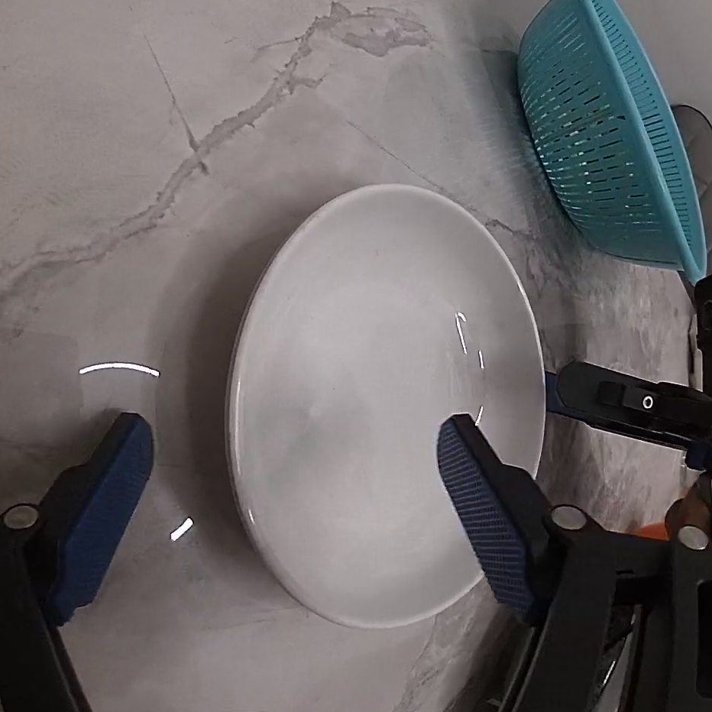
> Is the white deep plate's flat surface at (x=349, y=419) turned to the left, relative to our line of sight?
No.
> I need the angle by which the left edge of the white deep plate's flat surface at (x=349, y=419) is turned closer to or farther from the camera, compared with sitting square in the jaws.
Closer by 32°.
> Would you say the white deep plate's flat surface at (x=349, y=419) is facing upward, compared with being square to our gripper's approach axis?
Yes.
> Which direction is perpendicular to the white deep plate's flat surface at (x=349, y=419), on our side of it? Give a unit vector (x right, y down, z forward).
x=0.64, y=-0.05, z=-0.77
